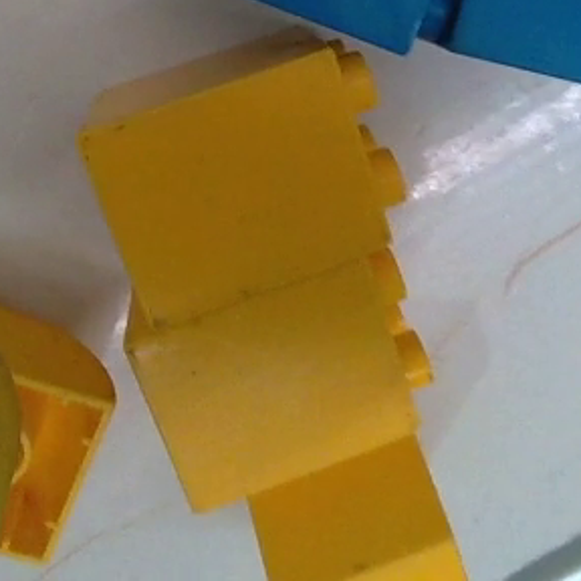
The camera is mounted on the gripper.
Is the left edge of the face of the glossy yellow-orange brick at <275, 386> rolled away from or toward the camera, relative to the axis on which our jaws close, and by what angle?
9° toward

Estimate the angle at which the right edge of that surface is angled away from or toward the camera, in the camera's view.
7° away

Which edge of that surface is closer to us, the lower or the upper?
upper

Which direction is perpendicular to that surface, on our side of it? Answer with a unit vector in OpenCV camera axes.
(0.13, 0.40, -0.91)

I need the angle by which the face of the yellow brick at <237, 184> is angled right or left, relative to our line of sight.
4° right

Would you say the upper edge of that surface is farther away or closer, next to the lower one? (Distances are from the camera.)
closer

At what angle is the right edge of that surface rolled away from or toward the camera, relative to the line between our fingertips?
9° away

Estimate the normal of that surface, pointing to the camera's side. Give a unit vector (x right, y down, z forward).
(0.12, 0.39, -0.91)

